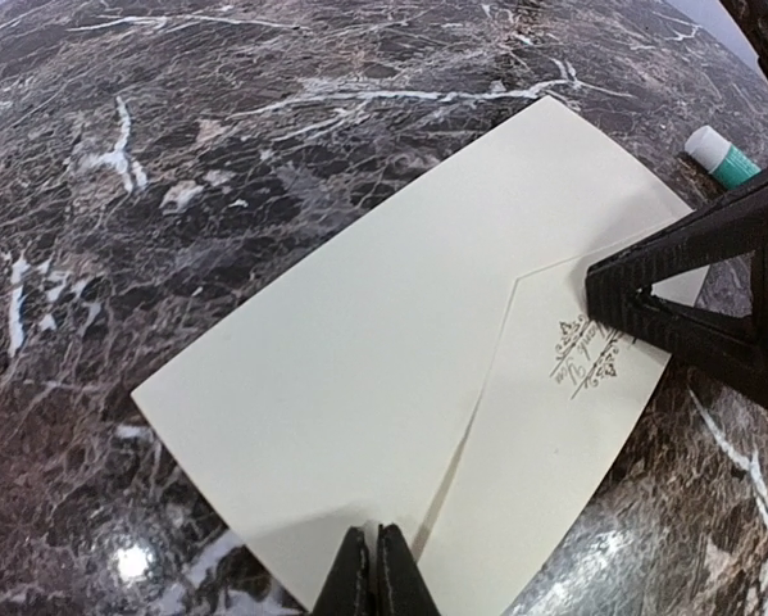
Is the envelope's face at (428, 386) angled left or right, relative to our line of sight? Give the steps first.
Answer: Normal (right, down, forward): x=0.12, y=-0.47, z=-0.88
Result: right
